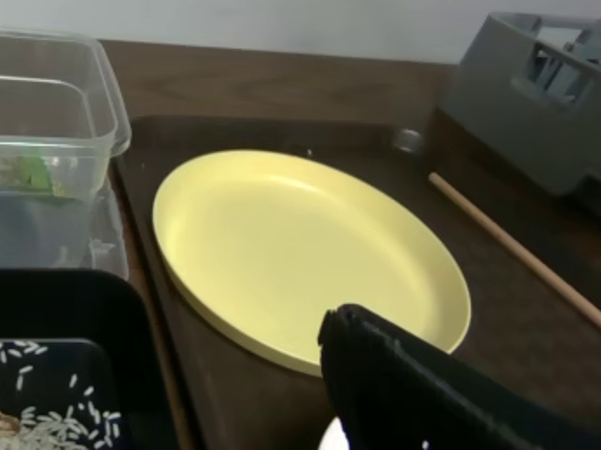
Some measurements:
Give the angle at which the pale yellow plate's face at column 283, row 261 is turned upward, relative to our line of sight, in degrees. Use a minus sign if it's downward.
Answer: 47
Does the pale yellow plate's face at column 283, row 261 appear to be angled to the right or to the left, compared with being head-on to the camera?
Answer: Right.
